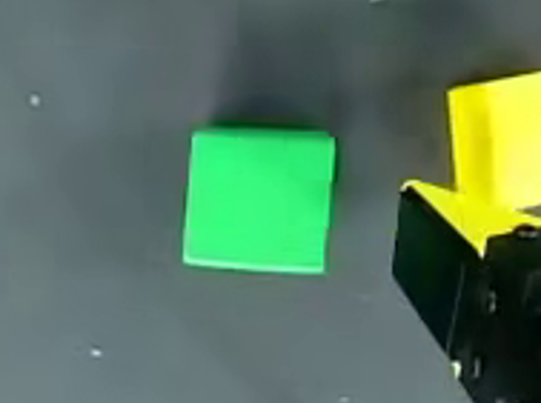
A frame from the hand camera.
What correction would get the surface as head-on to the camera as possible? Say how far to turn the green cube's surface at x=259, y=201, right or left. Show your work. Normal (right, down, forward): [0.00, 0.15, -0.99]
Result: Turn it right by 1 degree
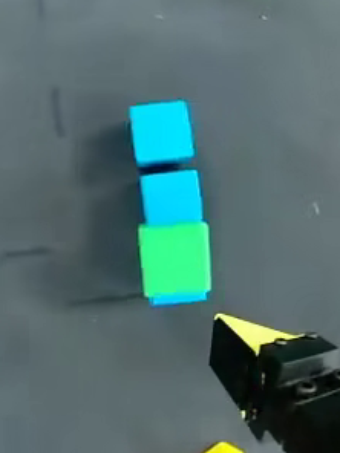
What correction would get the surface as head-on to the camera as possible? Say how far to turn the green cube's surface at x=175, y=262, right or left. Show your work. Normal (right, down, forward): [0.09, 0.08, -0.99]
Result: Turn it left by 6 degrees
